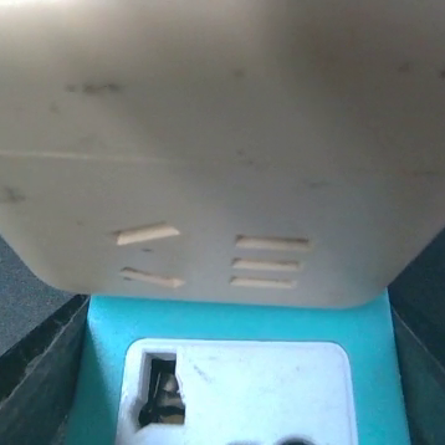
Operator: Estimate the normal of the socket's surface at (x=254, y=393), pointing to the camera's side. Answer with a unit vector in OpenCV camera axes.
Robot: x=-0.04, y=-0.35, z=-0.94
